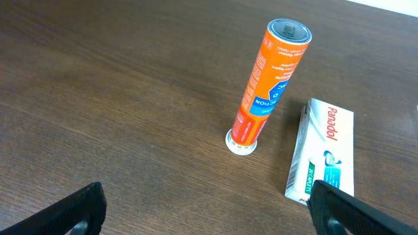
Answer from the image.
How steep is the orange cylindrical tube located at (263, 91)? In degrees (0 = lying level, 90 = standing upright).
90 deg.
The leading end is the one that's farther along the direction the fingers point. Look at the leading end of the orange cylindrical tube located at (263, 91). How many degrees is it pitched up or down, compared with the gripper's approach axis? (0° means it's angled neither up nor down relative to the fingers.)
Down by 62 deg.
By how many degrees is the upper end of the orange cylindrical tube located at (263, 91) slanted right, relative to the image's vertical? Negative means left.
23
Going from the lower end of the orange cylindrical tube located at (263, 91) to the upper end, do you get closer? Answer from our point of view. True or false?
True.
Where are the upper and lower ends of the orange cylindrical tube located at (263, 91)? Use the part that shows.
(293, 21) and (236, 153)
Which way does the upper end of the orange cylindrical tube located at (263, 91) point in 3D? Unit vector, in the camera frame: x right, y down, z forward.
[0.09, -0.59, -0.81]
